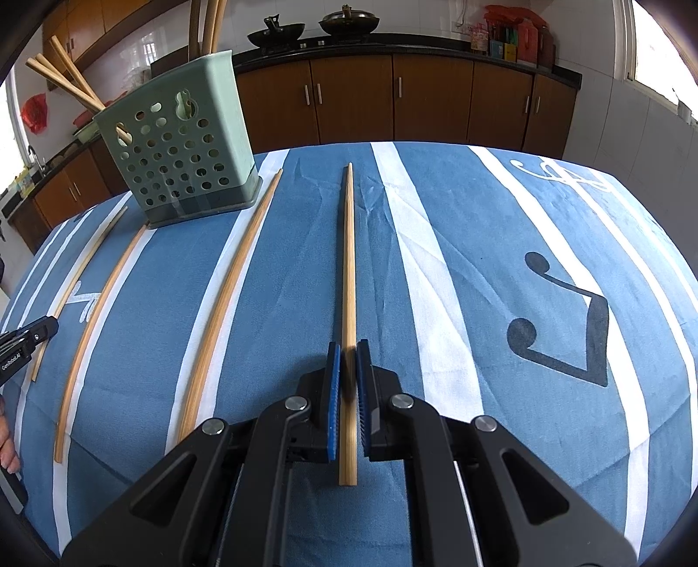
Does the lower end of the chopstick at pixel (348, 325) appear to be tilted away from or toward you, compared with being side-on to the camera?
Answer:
toward me
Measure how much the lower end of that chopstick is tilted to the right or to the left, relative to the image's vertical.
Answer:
0 deg
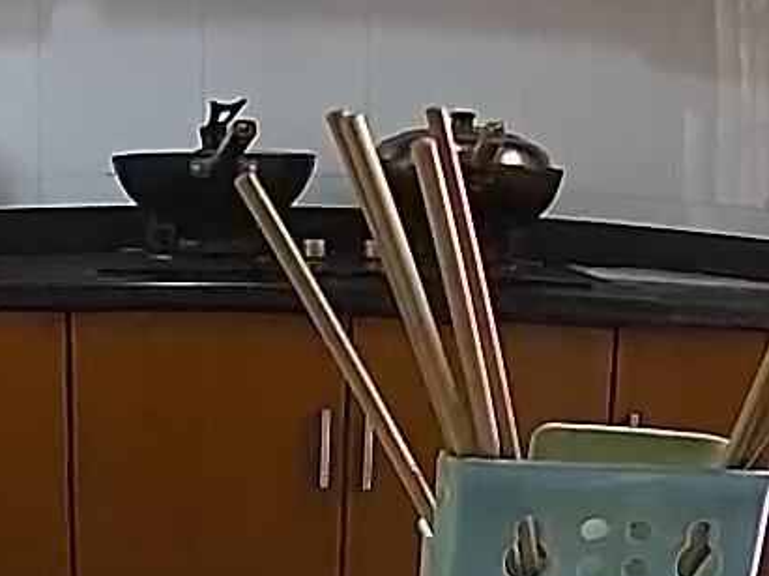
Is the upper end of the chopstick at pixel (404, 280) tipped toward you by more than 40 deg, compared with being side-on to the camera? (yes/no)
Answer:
no
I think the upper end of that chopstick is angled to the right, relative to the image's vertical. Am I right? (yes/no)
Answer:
no
